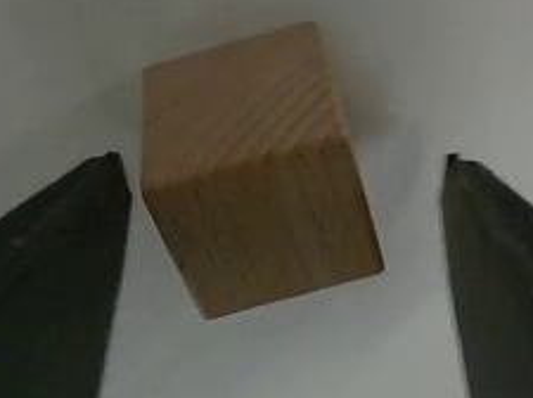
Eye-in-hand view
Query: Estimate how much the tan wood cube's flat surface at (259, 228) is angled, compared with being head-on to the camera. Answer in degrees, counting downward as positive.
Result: 44
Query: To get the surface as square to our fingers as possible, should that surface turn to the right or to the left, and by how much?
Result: Turn it left by 8 degrees
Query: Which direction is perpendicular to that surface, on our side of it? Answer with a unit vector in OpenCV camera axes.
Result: x=0.09, y=0.67, z=-0.73
